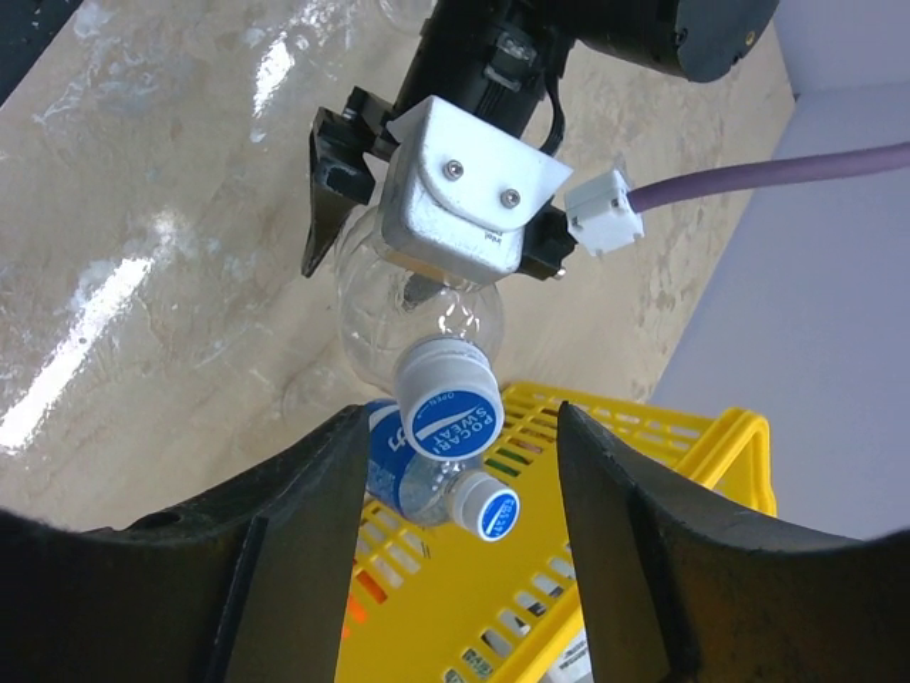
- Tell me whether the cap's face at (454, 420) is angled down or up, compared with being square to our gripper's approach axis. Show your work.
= Normal (right, down, forward): (0.20, 0.40, -0.89)
Fingers: (0.01, -0.76, 0.65)
Result: up
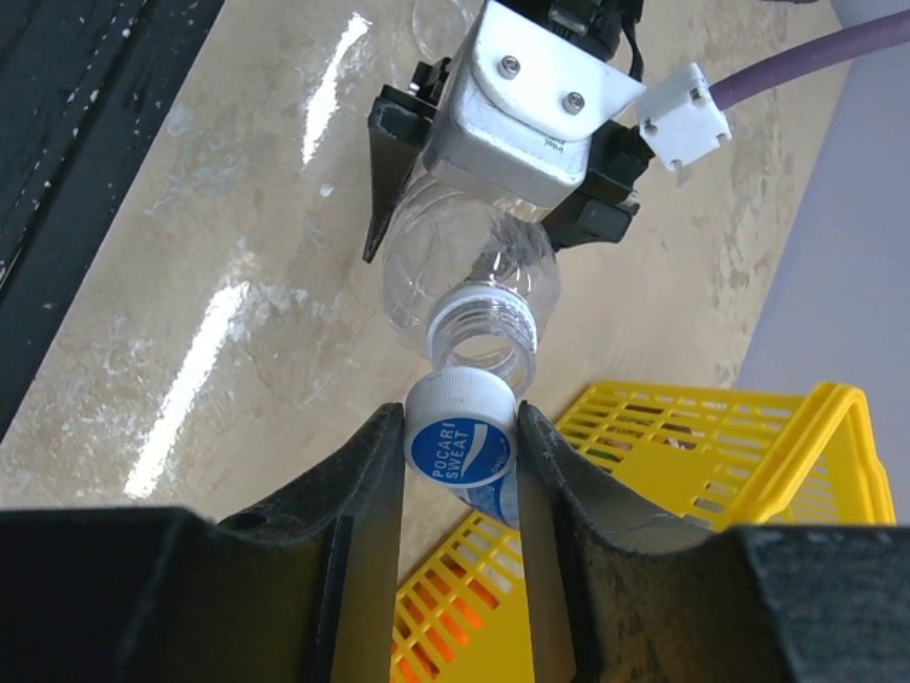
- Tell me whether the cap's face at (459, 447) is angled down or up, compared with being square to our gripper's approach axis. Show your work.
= Normal (right, down, forward): (-0.01, 0.52, -0.86)
Fingers: (0.01, -0.76, 0.65)
Result: up
